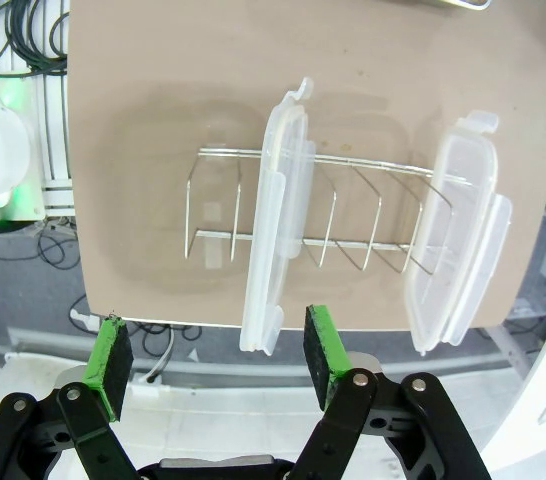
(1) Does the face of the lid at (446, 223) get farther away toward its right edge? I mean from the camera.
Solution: no
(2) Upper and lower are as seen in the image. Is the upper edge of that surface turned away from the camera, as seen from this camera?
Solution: yes
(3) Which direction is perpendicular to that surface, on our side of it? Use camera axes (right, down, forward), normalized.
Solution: x=-0.98, y=-0.18, z=0.05
